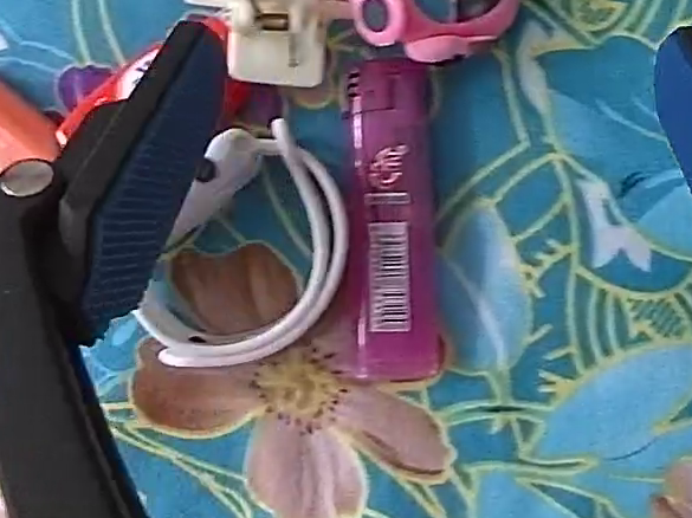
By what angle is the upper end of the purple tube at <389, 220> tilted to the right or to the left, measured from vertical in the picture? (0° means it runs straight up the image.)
left by 2°
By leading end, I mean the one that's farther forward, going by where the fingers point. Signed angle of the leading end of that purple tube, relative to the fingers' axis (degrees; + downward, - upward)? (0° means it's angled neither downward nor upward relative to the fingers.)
-38
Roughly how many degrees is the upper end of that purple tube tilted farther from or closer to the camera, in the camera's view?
farther by 7°
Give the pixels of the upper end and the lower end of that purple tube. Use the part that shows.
<384, 57> and <396, 380>
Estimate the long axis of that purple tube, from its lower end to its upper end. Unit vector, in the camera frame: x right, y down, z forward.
(-0.01, -1.00, 0.06)
